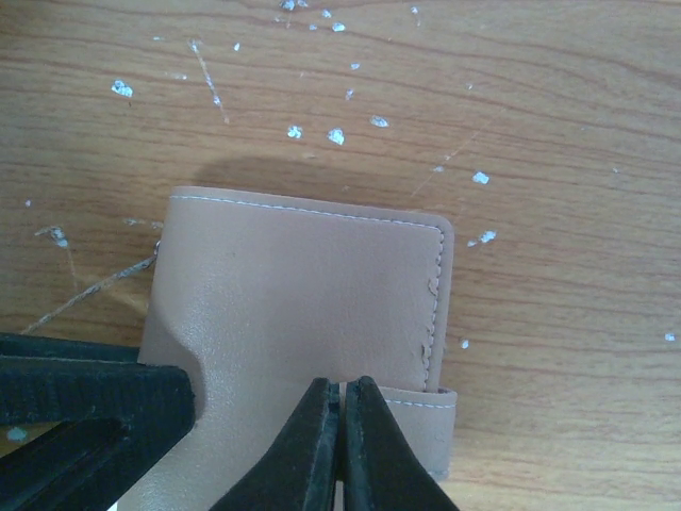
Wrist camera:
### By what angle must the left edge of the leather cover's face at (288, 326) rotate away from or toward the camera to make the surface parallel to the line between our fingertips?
turn it away from the camera by 5°

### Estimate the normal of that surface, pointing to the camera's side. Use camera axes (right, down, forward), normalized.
(0.07, -0.01, -1.00)

